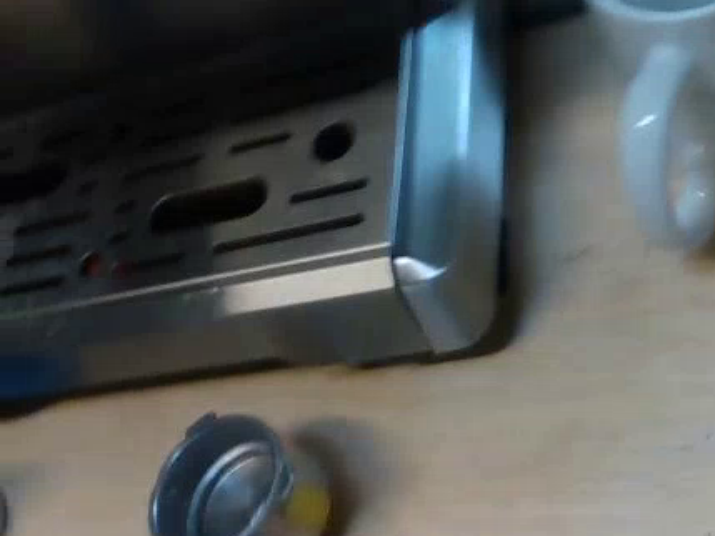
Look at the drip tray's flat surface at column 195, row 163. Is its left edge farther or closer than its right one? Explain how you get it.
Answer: Normal (right, down, forward): [-0.49, -0.49, -0.72]
Result: farther
